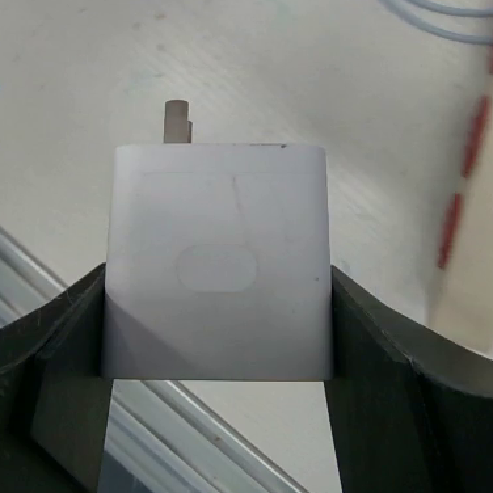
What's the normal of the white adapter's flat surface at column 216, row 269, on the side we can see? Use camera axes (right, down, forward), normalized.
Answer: (0.02, -0.09, -1.00)
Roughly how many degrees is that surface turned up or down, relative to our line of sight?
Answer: Up by 3 deg
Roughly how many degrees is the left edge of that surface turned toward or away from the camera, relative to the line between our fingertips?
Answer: Away from the camera by 1 deg
